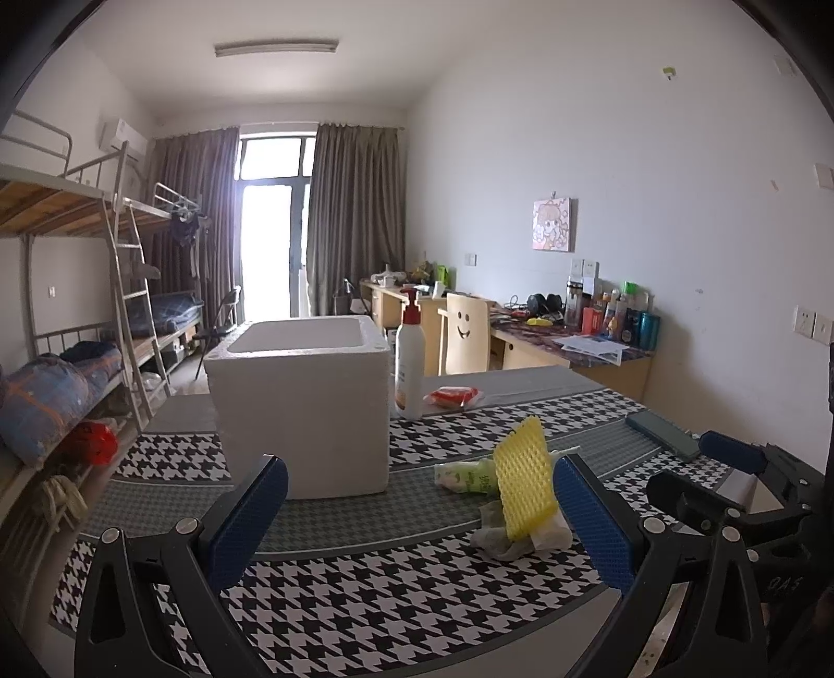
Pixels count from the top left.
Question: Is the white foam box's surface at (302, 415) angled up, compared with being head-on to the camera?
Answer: No.

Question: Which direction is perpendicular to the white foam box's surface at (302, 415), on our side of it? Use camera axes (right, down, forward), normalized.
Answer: [0.27, 0.25, -0.93]

